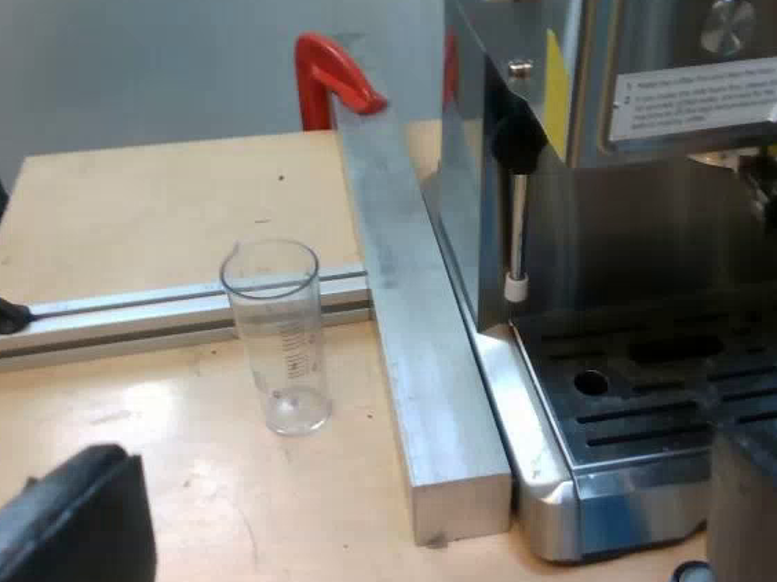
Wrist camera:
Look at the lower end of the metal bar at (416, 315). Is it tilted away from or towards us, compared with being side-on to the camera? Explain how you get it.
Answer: Ends: lower (473, 538); upper (359, 93)
Axis, upper to lower (right, down, forward): [0.14, 0.63, -0.77]
Result: Towards.
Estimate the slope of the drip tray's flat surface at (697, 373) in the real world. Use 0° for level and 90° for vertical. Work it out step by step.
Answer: Normal (right, down, forward): [-0.04, -0.75, -0.66]
Up: [-0.05, -0.76, -0.64]
Result: 1 degree.
